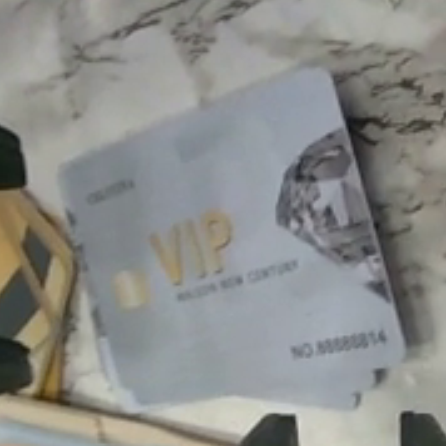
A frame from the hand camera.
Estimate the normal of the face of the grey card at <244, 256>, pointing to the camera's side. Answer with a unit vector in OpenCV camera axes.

(-0.74, 0.16, -0.65)

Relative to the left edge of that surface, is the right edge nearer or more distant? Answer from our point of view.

Nearer.

